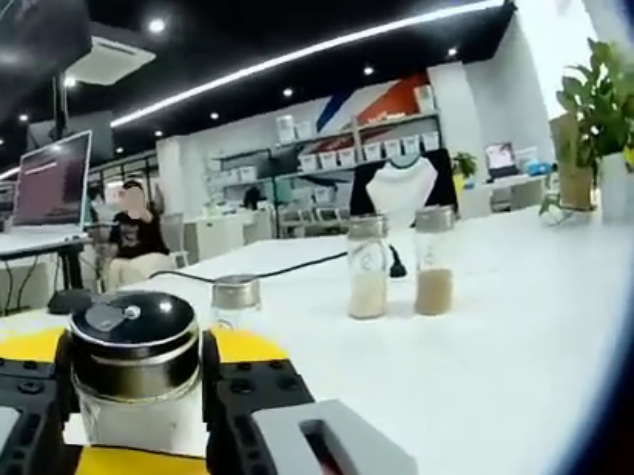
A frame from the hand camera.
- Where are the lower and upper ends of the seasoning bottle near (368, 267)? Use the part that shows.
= (368, 317) and (364, 216)
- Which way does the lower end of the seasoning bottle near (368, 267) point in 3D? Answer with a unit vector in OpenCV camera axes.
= x=0.12, y=0.99, z=0.13
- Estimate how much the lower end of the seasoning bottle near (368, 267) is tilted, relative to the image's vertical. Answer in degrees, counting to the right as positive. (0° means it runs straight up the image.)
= 2
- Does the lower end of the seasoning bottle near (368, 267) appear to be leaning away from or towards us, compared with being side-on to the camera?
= away
